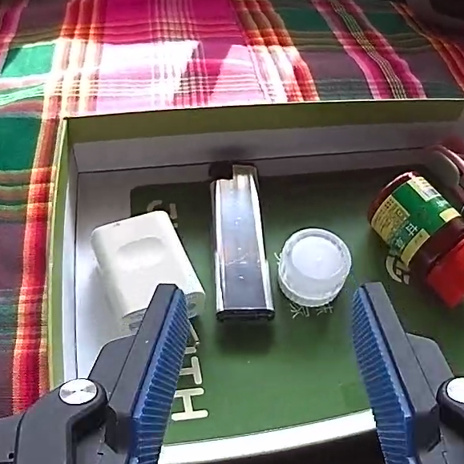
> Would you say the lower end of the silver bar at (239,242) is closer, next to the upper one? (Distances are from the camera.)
Yes
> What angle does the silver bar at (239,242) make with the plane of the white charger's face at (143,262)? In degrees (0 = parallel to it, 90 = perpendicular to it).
0 deg
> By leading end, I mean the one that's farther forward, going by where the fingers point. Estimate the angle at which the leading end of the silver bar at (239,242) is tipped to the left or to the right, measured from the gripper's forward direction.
6 deg to the left
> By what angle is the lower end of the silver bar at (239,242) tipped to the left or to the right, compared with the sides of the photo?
4 deg to the right
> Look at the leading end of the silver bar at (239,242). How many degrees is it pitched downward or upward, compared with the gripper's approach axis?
31 deg upward
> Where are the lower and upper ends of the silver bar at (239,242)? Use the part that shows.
(246,322) and (233,162)
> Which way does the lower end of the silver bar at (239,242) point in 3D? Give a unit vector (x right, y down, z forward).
[0.05, 0.81, -0.59]
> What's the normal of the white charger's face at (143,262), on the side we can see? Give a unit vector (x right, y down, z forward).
[0.11, -0.59, -0.80]
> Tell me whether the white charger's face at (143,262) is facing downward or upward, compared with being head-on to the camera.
Upward
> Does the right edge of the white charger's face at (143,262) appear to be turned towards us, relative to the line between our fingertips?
No
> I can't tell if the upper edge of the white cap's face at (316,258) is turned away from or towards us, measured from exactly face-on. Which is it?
Away from us
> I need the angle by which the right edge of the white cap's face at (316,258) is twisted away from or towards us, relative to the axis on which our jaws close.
4 deg away from us
